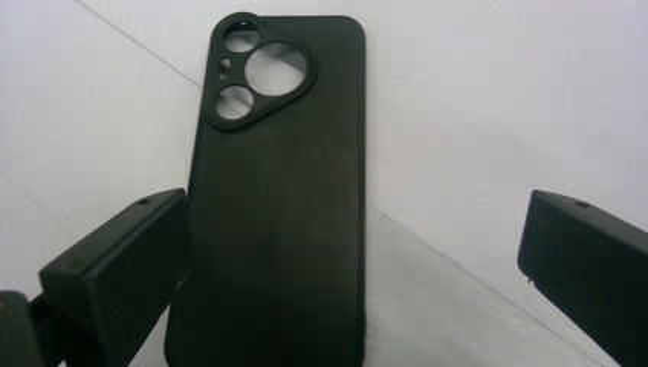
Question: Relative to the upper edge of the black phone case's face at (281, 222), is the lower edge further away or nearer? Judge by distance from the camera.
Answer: nearer

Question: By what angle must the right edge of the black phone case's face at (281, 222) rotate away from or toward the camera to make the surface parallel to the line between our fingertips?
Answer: turn it 2 degrees away from the camera

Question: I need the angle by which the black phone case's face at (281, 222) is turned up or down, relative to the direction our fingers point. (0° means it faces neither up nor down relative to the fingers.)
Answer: 33 degrees up

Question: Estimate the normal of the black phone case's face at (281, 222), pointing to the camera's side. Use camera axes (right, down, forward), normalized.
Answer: (-0.03, -0.25, -0.97)

